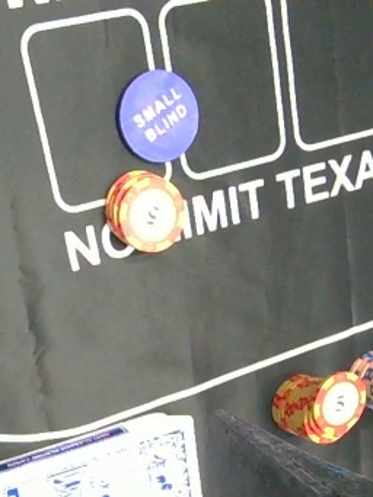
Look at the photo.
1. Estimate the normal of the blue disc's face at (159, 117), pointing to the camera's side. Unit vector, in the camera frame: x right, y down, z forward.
x=0.51, y=0.05, z=-0.86
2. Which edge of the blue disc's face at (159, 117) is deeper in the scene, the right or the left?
The right edge
